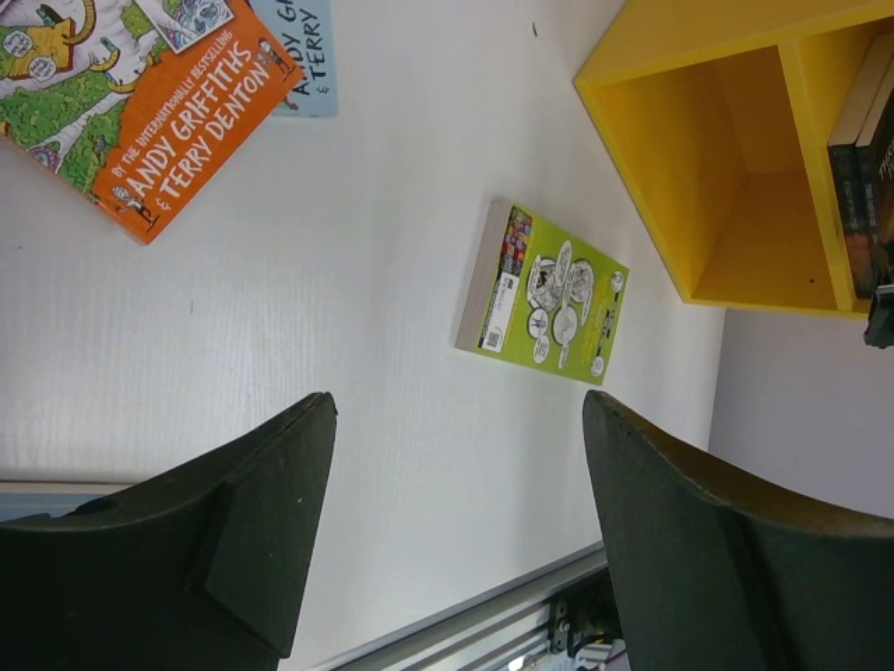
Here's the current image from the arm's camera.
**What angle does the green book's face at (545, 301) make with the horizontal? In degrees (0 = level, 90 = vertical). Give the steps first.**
Normal (right, down, forward): [0.64, 0.14, -0.75]
Up: [0.64, 0.13, -0.76]
Result: 1°

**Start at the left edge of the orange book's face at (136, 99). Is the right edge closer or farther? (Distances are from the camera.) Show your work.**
Normal (right, down, forward): [0.63, 0.13, -0.76]
Result: farther

